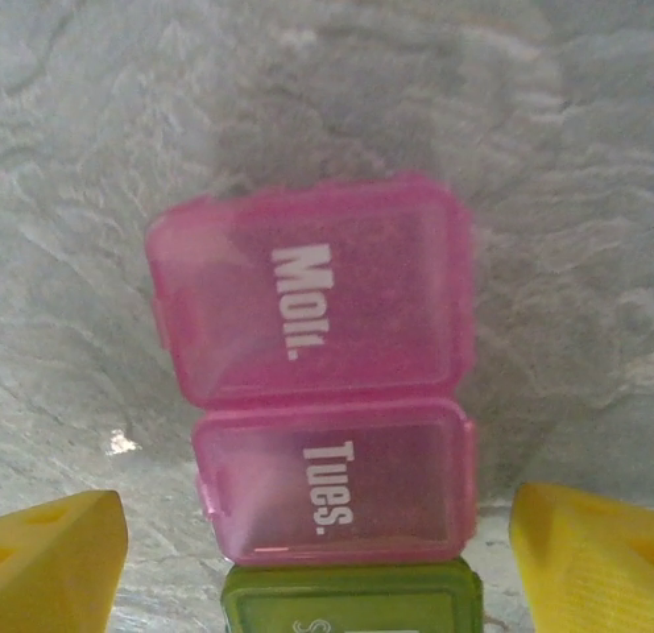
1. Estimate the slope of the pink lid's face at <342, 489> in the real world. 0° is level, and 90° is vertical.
1 degree
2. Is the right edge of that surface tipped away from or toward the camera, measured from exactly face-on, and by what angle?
2 degrees toward the camera
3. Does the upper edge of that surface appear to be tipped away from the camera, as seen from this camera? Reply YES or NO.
NO
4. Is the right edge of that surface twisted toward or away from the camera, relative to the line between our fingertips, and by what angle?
4 degrees toward the camera
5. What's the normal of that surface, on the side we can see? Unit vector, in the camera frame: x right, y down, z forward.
[-0.05, 0.34, -0.94]
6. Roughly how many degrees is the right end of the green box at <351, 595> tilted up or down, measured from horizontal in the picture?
0 degrees
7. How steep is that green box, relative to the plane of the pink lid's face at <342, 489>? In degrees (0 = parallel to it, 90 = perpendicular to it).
0 degrees
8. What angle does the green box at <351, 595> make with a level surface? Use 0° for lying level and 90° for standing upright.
0 degrees
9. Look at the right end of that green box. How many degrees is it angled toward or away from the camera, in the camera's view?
3 degrees toward the camera
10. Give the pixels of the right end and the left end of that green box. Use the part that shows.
<483, 594> and <222, 595>
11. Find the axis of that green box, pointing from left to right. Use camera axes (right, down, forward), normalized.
[0.99, -0.06, -0.08]
